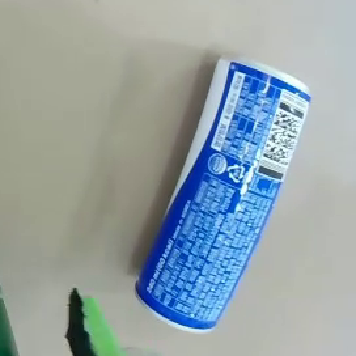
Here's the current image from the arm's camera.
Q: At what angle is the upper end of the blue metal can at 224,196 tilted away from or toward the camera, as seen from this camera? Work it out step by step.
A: Ends: upper 266,65; lower 167,323
Axis, lower to upper (right, down, forward): x=0.35, y=-0.92, z=-0.15
Result: Toward by 9°
